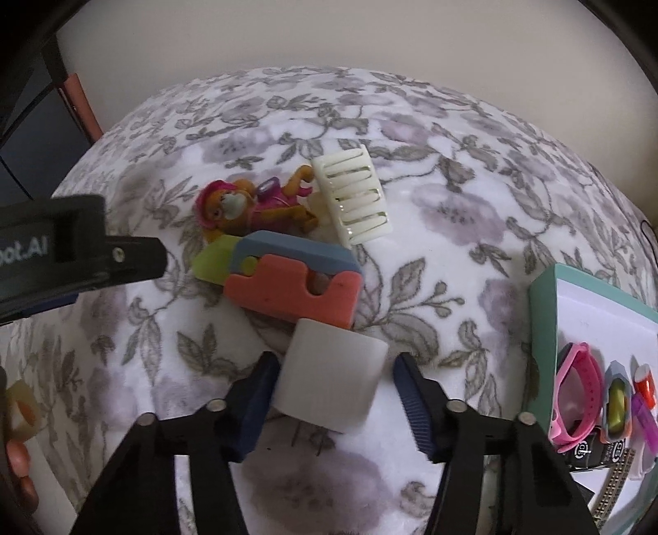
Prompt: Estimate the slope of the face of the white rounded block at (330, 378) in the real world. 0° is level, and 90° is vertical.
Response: 9 degrees

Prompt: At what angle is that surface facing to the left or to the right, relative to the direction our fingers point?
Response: 0 degrees

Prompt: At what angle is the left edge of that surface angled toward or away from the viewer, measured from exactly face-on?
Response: away by 1 degree

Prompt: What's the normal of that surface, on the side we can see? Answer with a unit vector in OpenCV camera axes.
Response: [-0.02, -0.34, -0.94]

